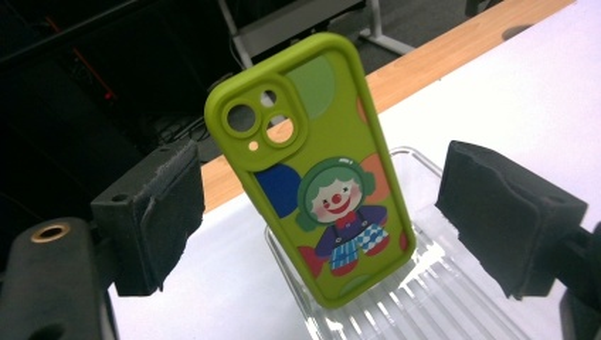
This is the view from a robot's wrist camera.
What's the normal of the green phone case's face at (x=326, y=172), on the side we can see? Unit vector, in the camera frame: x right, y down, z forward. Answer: [0.34, 0.35, -0.87]
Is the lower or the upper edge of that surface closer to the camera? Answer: upper
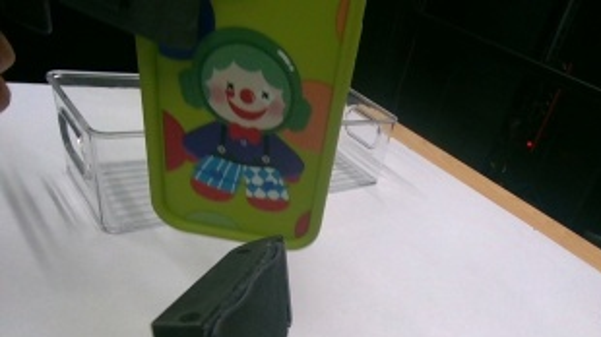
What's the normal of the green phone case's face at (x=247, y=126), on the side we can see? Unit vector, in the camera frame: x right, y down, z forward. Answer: [-0.16, 0.48, -0.86]
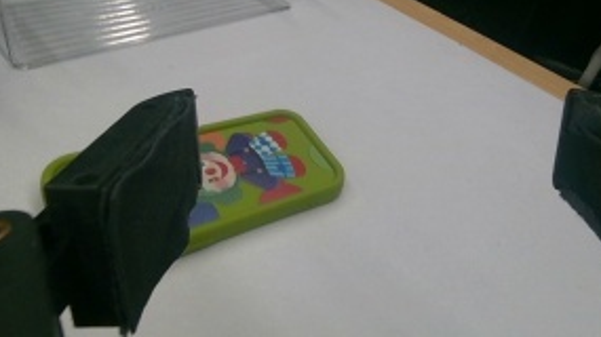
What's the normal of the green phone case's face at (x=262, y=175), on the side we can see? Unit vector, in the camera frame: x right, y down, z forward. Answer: [0.16, -0.69, -0.70]
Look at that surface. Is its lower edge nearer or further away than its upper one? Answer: nearer
